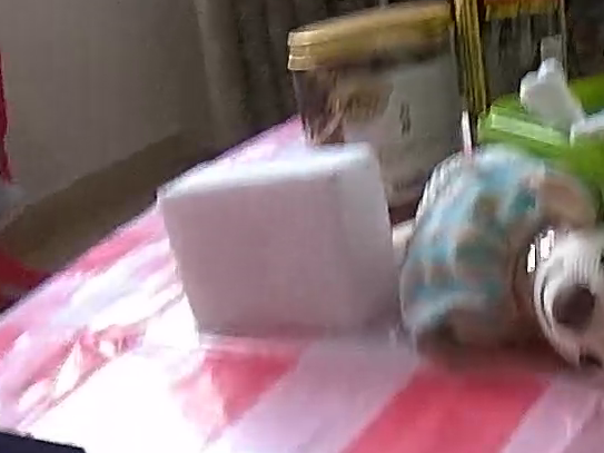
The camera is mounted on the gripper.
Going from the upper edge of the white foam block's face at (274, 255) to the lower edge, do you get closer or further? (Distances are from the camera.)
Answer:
further
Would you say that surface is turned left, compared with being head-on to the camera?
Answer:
yes
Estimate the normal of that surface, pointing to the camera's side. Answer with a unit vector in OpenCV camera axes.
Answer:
[-0.57, 0.38, -0.73]
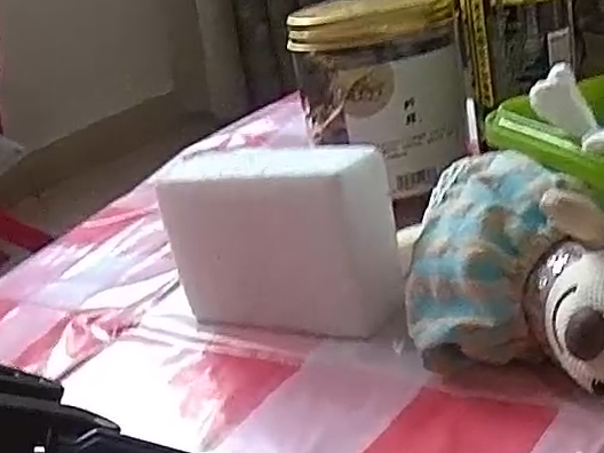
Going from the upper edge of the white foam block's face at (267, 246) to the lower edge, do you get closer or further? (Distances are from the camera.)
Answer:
further
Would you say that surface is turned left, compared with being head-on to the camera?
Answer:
yes
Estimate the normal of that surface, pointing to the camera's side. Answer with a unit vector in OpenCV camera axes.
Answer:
[-0.58, 0.39, -0.71]
